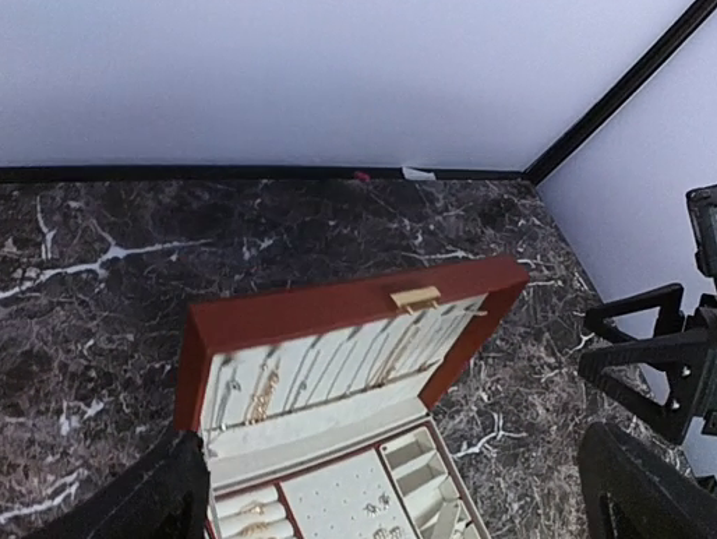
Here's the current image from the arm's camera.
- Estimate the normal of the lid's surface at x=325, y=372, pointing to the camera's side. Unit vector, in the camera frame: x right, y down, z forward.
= x=0.50, y=0.67, z=-0.55
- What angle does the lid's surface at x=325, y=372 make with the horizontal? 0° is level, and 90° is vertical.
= 72°.
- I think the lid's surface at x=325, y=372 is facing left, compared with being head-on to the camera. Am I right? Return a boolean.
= False
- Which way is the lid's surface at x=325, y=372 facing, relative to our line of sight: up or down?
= Down.
